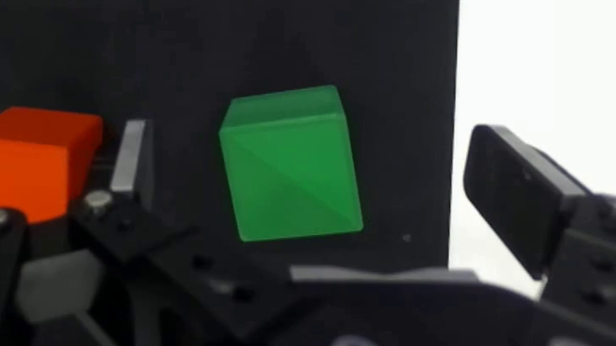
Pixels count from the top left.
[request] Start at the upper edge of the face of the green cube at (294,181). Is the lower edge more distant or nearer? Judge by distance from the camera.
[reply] More distant
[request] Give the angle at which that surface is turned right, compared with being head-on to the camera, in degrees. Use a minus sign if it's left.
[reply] -4
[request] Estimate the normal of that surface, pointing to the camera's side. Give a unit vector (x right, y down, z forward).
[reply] [-0.04, 0.35, -0.94]
